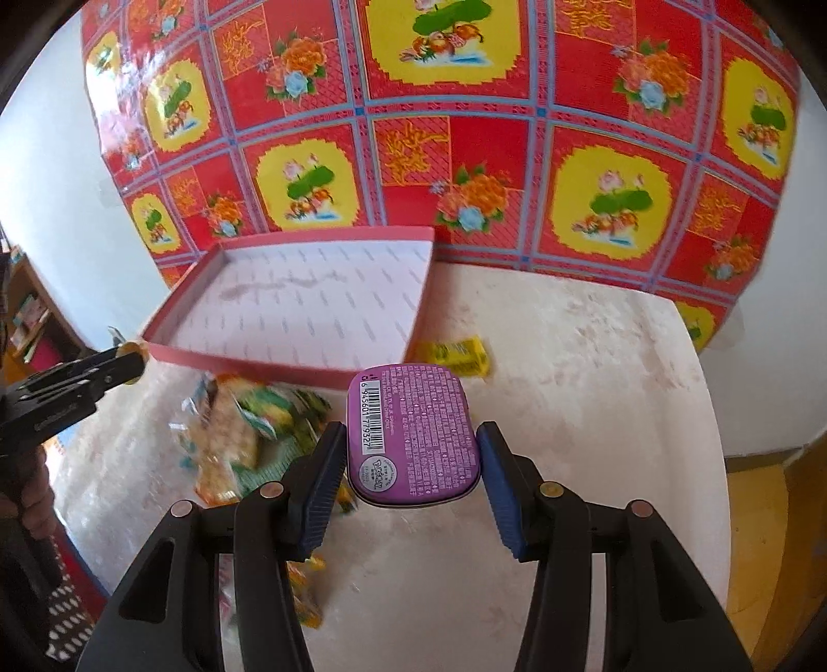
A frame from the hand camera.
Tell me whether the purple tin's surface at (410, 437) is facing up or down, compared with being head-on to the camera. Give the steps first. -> Normal (right, down, forward): x=0.00, y=-0.65, z=-0.76
Result: Up.
